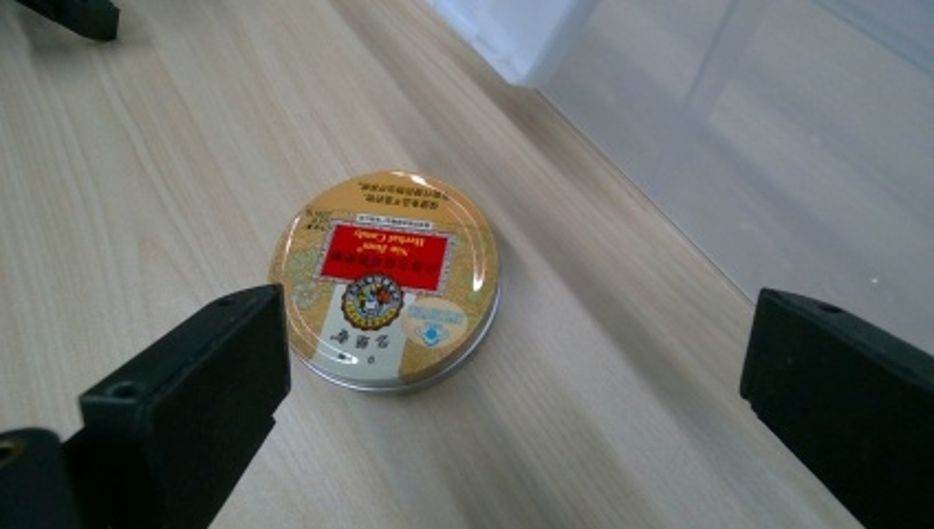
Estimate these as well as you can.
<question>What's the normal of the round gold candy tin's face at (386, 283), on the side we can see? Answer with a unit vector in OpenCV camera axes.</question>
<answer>[-0.05, -0.44, -0.90]</answer>
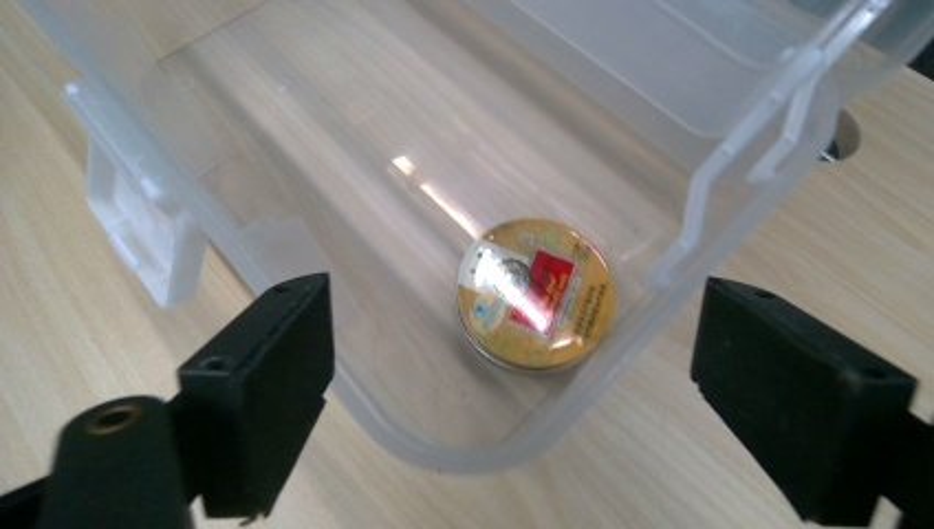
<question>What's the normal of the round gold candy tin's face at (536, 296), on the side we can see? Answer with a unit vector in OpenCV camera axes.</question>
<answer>[-0.02, -0.33, -0.94]</answer>
